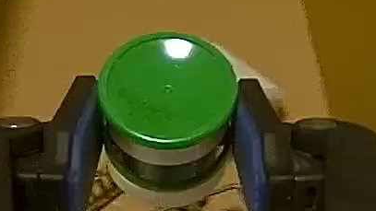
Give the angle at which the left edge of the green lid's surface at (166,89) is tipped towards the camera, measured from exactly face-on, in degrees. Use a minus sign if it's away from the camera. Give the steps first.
Normal (right, down, forward): x=-0.02, y=-0.52, z=-0.85
Result: -3
